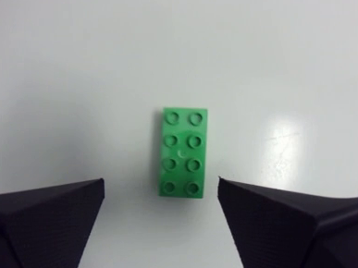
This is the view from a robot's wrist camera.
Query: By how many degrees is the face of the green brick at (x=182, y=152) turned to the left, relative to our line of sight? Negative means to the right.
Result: 0
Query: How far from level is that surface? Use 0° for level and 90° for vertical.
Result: 3°
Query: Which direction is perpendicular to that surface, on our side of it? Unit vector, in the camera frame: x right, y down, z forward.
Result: [-0.01, -0.11, -0.99]
